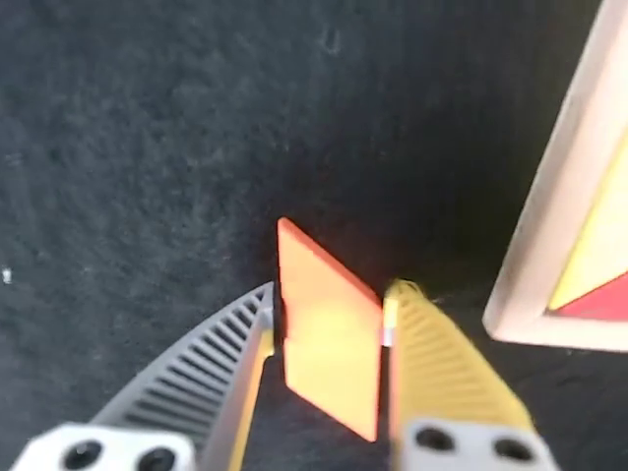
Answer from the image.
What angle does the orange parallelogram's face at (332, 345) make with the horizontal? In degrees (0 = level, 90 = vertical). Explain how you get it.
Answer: Normal (right, down, forward): x=-0.08, y=0.49, z=-0.87
Up: x=0.04, y=0.48, z=-0.88
Result: 7°.
